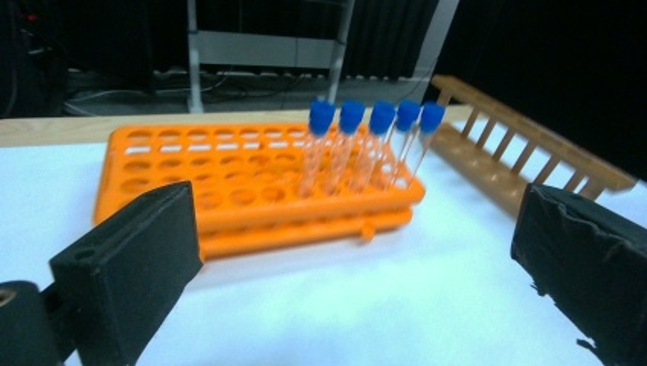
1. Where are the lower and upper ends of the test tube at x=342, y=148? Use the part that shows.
x=330, y=194 and x=355, y=101
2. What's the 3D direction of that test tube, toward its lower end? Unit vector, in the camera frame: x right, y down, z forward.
[-0.19, 0.78, 0.60]
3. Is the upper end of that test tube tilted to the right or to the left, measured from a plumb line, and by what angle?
1° to the right
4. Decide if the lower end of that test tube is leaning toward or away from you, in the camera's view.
away from me
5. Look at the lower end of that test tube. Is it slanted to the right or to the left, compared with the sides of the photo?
to the left
